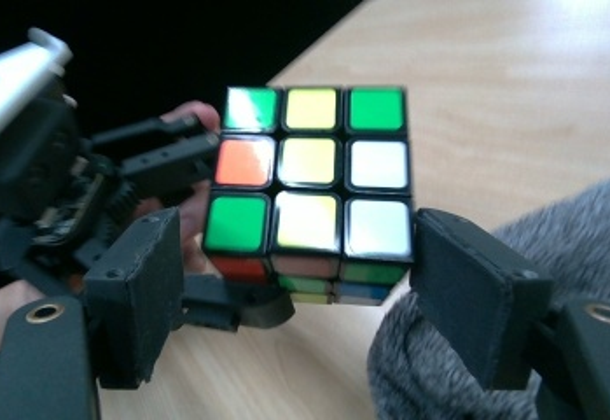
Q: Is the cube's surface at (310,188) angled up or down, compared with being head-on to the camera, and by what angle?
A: 27° up
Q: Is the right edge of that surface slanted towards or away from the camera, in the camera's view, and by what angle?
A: 0°
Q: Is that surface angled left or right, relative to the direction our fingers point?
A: left
